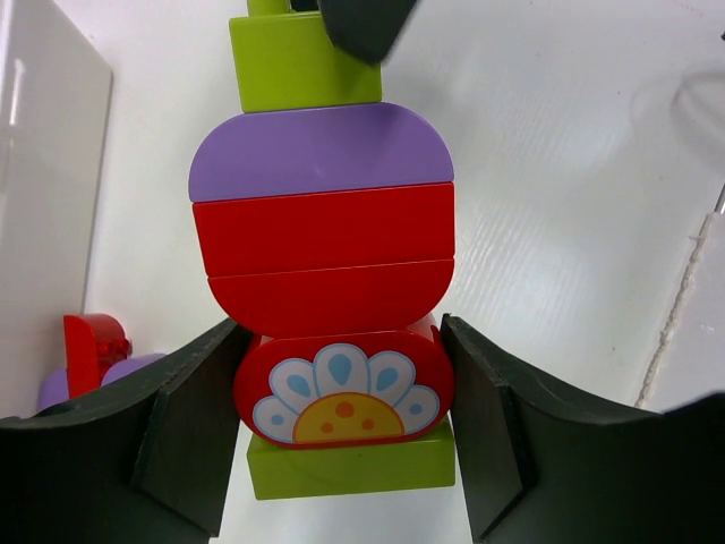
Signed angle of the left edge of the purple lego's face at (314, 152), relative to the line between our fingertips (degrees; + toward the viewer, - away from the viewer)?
1

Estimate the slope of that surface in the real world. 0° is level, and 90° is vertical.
16°.

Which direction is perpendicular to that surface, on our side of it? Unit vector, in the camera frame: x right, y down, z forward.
x=0.01, y=0.20, z=-0.98

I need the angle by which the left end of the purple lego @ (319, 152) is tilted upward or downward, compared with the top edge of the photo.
Down by 7°.

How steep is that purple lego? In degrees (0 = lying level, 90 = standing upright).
2°.

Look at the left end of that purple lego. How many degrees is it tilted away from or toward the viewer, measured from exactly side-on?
Away by 4°.

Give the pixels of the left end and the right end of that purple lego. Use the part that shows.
(184, 169) and (450, 136)

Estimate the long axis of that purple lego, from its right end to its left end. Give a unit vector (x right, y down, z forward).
x=-0.99, y=0.12, z=0.01

